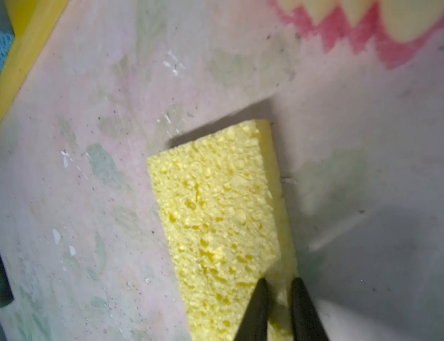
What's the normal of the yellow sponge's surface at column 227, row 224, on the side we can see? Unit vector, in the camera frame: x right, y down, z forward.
(-0.62, 0.09, -0.78)
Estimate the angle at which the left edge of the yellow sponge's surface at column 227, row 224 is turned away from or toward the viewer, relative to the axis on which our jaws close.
23 deg away
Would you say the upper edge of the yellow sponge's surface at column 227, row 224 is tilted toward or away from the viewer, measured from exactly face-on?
Toward
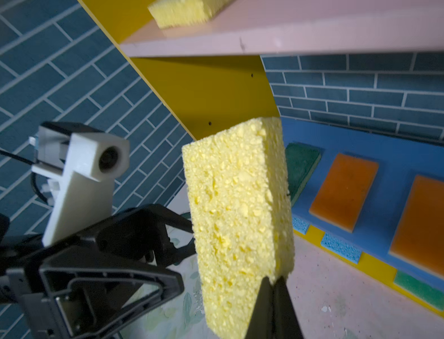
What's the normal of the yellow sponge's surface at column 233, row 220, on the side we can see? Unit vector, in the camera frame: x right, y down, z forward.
(-0.79, 0.06, -0.61)
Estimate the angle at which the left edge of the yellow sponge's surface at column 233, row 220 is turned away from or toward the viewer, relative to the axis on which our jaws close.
38 deg away
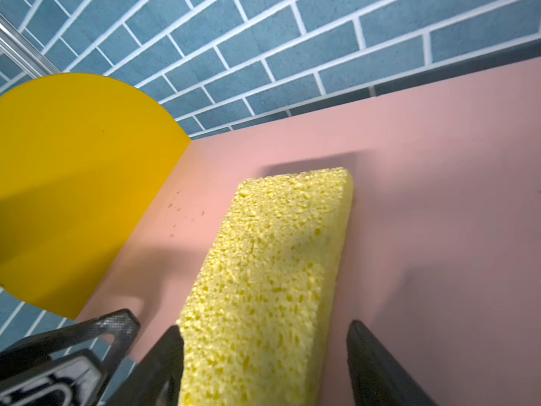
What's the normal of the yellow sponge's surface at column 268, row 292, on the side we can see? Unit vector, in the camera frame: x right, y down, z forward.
(-0.43, -0.59, -0.68)
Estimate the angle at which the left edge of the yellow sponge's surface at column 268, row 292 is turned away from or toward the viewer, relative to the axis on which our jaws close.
27 deg away
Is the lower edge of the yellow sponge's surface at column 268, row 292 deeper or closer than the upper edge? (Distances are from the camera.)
Closer
